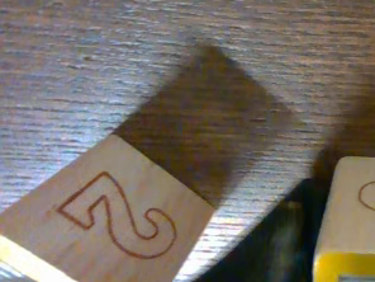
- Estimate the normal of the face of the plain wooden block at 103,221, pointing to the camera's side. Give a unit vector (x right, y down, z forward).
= [0.51, -0.61, -0.61]
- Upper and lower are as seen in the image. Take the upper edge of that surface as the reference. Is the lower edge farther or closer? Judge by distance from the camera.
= closer
